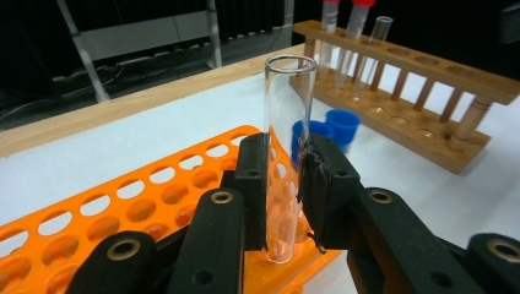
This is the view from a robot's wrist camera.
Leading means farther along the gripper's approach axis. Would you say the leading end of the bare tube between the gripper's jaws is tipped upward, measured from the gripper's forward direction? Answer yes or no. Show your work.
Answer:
Ends: lower (278, 262); upper (296, 55)
Axis, upper to lower (right, down, forward): x=-0.01, y=0.82, z=0.58
Fingers: x=0.00, y=-0.30, z=0.95
Result: no
